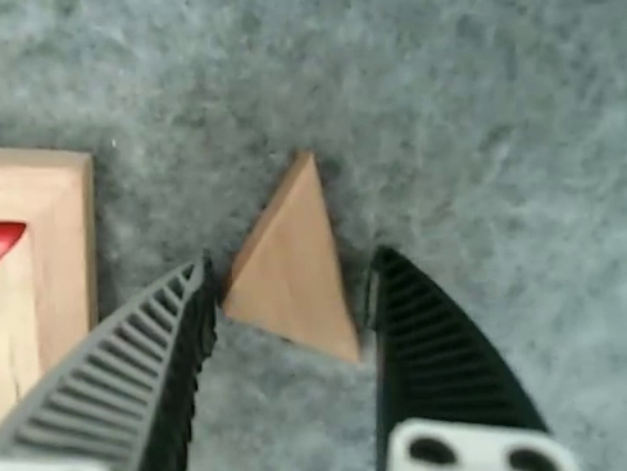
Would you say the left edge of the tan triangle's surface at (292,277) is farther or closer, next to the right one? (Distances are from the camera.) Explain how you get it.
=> Normal (right, down, forward): (0.19, 0.45, -0.88)
Result: Closer
